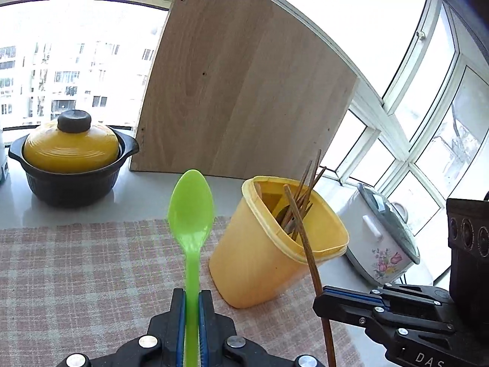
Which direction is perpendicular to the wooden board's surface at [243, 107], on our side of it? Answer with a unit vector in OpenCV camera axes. (0.53, 0.54, -0.65)
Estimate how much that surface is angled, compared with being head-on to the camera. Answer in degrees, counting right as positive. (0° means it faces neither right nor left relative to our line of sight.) 35
